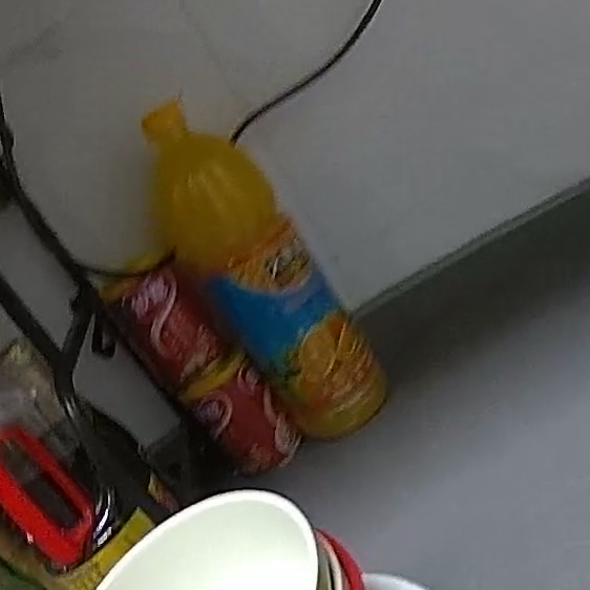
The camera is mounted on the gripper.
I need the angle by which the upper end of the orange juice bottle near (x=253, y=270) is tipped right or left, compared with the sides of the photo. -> 33° left
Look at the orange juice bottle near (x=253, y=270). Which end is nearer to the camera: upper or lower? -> upper
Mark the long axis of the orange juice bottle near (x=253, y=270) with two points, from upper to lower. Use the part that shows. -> (x=152, y=110) and (x=357, y=431)
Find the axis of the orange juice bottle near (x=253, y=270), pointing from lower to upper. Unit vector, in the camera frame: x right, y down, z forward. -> (-0.52, -0.82, -0.24)
